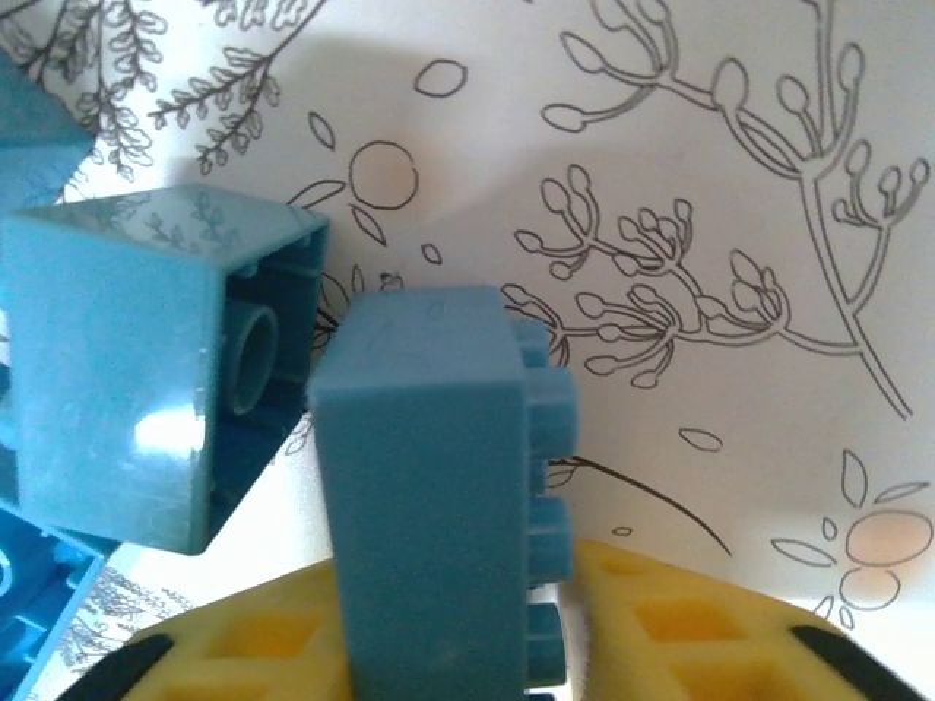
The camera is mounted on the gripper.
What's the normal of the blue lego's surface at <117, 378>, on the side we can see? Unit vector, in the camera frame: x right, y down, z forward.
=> (-0.07, 0.32, -0.94)
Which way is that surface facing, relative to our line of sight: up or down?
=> Down
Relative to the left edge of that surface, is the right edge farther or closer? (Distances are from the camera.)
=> Closer
